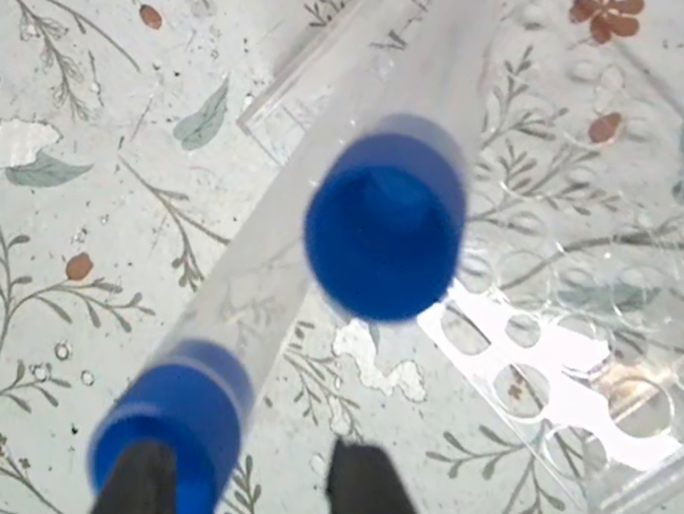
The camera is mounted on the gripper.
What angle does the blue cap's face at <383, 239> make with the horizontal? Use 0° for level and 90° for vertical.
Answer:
20°
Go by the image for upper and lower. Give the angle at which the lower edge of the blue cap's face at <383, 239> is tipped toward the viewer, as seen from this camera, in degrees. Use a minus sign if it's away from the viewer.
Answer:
-6
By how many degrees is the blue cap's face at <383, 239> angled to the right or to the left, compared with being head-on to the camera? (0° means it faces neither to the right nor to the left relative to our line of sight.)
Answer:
2° left
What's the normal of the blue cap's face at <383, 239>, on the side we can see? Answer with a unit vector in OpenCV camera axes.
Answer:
(-0.08, 0.13, -0.99)
